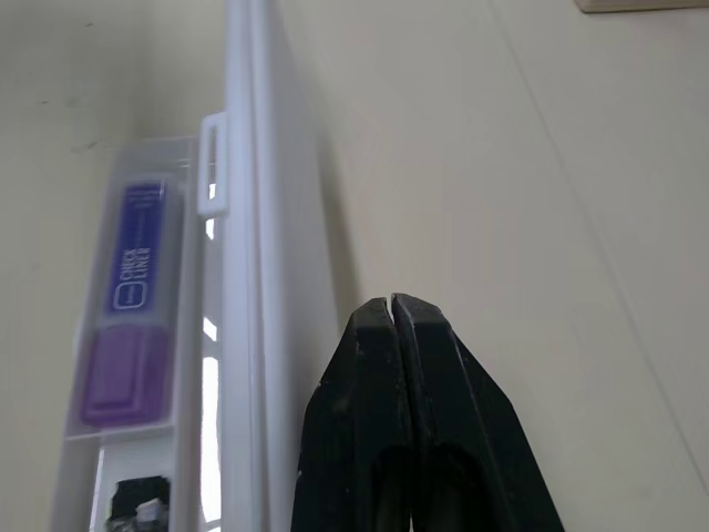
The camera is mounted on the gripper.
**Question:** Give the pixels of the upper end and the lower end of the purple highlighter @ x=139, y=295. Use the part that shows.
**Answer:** x=158, y=171 and x=120, y=427

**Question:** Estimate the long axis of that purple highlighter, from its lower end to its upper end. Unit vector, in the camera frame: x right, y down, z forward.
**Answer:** [-0.10, -0.88, 0.47]

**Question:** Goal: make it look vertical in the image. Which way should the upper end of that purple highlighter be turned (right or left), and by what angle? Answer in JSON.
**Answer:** {"turn": "left", "degrees": 9}

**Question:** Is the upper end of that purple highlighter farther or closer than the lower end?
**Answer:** farther

